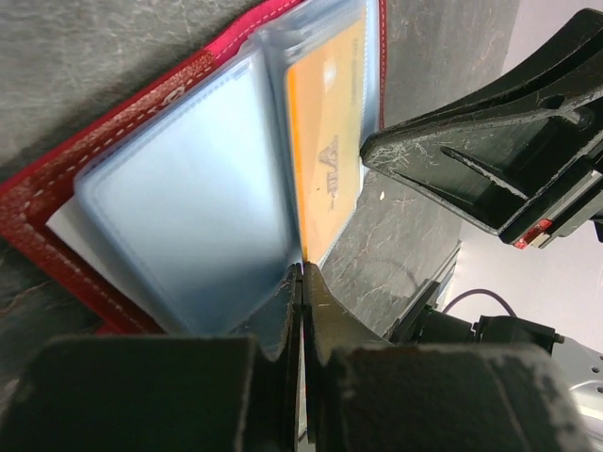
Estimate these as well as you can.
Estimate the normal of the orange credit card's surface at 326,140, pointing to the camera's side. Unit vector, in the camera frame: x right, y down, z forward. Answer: [0.86, 0.27, -0.43]
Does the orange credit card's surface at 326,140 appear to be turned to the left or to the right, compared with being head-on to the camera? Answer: to the right
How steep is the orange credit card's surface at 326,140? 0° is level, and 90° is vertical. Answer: 4 deg
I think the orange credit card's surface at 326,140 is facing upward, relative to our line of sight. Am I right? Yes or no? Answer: no
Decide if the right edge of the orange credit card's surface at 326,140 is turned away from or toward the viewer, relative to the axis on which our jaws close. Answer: away from the viewer
